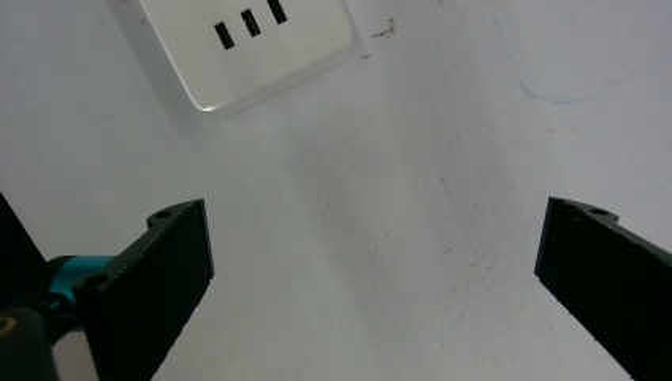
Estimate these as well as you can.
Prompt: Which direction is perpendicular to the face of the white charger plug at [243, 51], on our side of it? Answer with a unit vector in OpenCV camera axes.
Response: x=0.05, y=0.14, z=-0.99

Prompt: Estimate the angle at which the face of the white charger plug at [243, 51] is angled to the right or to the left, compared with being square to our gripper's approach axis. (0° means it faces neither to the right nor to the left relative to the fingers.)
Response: Right by 2°

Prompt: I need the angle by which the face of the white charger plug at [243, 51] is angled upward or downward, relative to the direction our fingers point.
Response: Up by 9°

